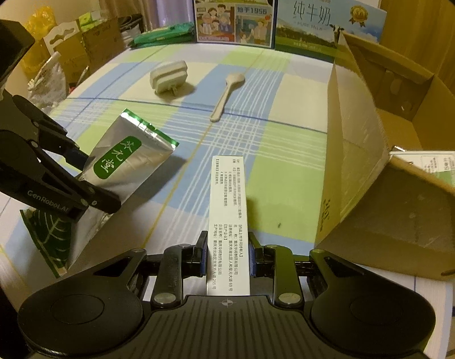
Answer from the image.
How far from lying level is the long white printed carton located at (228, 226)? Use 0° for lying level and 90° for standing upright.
1°
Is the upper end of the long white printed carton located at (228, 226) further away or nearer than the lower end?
further away
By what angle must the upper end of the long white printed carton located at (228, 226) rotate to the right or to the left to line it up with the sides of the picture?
turn it 1° to the left
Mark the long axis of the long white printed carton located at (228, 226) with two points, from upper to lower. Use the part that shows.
(229, 155) and (227, 296)
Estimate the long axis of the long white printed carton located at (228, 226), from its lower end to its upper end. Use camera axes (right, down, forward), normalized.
[0.01, -0.79, 0.61]
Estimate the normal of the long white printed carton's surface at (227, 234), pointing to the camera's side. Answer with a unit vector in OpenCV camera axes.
[-0.03, -0.61, -0.79]
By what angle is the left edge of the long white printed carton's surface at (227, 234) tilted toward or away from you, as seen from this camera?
2° away from me
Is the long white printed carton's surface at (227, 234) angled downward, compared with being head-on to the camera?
no
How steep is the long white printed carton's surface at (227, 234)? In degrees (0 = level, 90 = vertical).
1°
